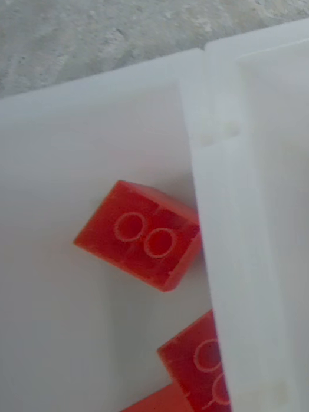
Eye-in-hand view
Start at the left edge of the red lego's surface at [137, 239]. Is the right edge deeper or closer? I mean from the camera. closer
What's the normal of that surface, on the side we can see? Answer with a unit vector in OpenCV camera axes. x=-0.60, y=-0.15, z=-0.79
